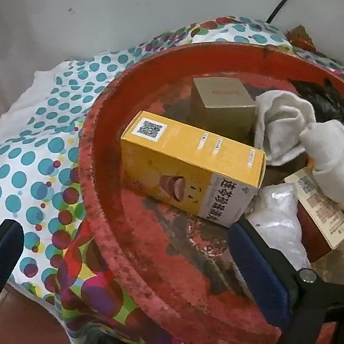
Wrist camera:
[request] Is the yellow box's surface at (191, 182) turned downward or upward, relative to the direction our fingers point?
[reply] downward
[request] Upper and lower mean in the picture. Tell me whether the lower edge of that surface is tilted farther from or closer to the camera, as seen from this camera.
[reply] farther from the camera
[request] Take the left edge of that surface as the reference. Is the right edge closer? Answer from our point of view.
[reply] yes
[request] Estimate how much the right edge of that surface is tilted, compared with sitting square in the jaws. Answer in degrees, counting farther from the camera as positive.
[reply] -29
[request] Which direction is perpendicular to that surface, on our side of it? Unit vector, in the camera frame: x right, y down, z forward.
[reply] [-0.38, 0.70, -0.61]
